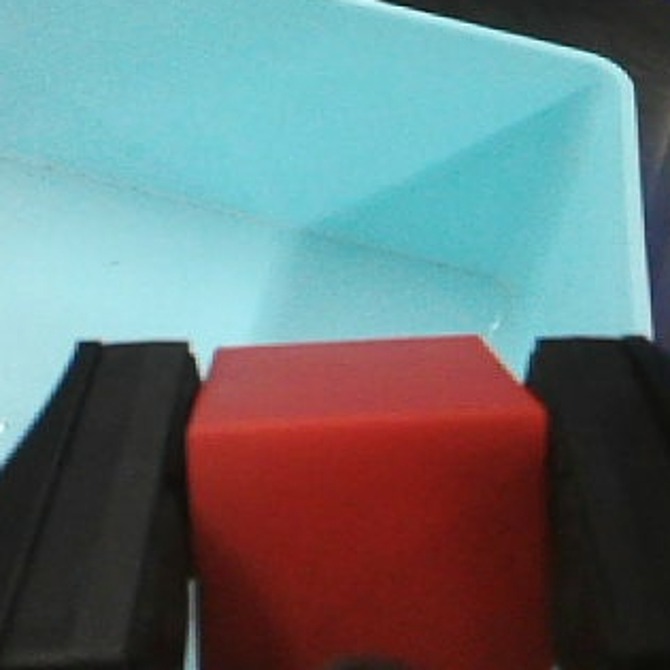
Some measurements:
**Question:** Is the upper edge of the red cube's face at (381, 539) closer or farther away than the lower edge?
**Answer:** Closer

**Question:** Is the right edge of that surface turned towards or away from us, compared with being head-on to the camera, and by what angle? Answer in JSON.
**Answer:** {"direction": "away", "degrees": 5}

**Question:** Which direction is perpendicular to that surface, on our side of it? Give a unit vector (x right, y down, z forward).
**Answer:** (0.04, 0.35, -0.94)

